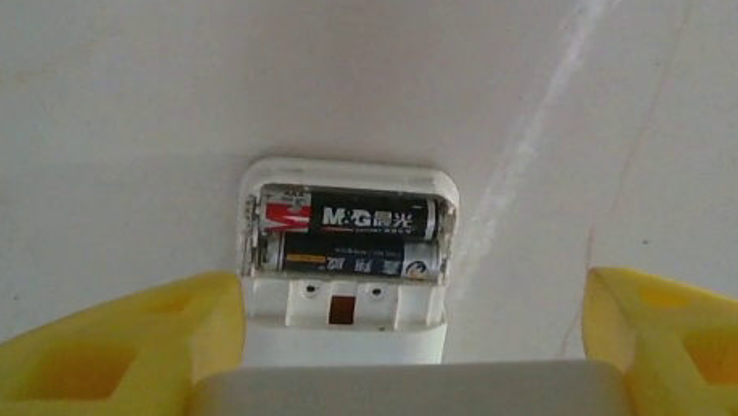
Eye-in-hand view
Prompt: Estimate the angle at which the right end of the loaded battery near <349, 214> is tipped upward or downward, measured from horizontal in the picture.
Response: 4° downward.

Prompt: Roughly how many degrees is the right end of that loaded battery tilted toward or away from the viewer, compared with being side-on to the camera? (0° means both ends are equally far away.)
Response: 6° away from the viewer.

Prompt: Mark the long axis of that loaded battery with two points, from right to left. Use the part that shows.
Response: <437, 220> and <259, 207>

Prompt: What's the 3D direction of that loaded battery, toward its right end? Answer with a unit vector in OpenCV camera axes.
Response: x=0.99, y=0.08, z=0.12

